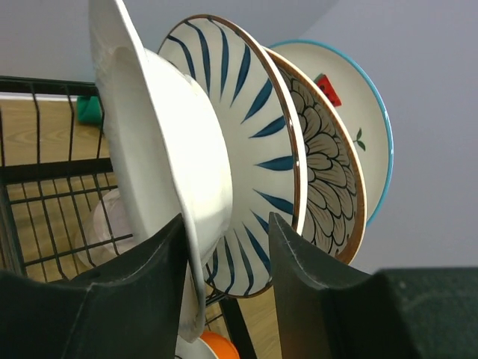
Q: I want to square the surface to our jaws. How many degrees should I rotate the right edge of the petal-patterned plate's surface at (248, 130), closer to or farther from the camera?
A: turn it farther from the camera by 52 degrees
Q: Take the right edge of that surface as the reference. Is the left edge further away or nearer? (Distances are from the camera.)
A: further away
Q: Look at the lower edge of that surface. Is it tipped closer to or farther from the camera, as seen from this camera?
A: farther from the camera
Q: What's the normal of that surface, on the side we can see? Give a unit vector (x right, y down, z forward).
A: [-0.79, 0.20, -0.58]
